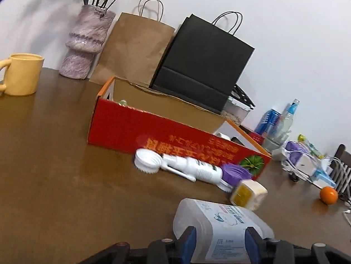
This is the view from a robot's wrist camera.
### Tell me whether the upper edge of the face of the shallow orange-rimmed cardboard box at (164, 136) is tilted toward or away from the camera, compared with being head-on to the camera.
Toward.

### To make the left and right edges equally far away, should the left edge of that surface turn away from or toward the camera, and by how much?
Turn it away from the camera by 9°.

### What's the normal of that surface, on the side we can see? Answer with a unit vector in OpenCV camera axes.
(0.17, 0.44, -0.88)

